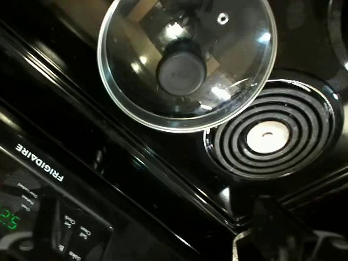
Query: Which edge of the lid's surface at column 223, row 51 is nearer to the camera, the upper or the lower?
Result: Upper.
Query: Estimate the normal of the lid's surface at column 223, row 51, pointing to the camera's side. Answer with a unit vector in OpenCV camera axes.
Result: x=-0.02, y=0.52, z=-0.86
